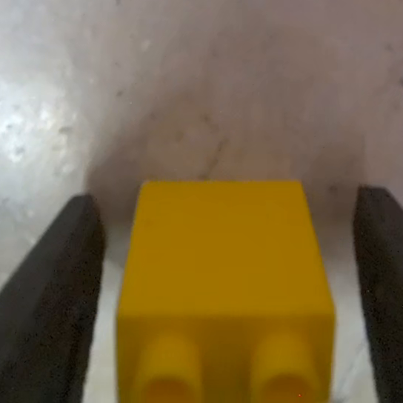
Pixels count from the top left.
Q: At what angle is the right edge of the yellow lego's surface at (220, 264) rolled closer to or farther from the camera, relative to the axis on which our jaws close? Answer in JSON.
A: {"direction": "farther", "degrees": 1}
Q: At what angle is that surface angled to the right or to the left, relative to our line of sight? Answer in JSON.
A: {"direction": "right", "degrees": 2}
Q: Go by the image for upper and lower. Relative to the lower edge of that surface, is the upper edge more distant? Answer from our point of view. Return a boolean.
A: True
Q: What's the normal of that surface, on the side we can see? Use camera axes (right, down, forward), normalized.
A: x=0.01, y=-0.81, z=-0.58
